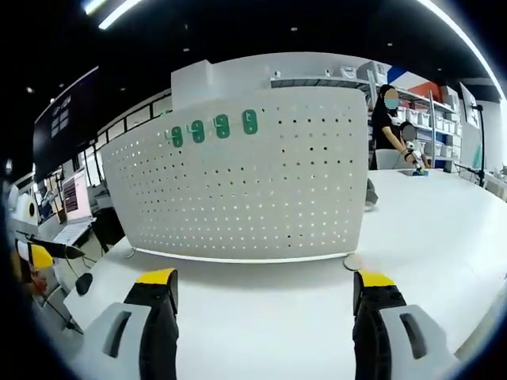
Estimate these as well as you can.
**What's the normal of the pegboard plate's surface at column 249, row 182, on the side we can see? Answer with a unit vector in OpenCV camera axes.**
[-0.15, 0.33, -0.93]

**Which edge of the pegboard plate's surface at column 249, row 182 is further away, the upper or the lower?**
lower

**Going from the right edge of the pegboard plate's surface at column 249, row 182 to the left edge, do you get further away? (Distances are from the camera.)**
yes

